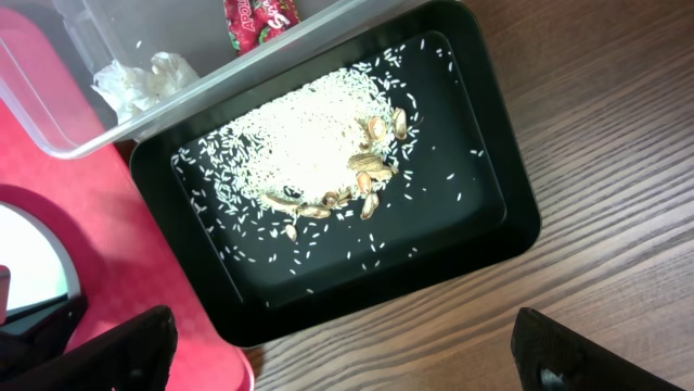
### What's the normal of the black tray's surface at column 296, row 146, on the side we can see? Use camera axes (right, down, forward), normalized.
x=-0.07, y=0.23, z=-0.97

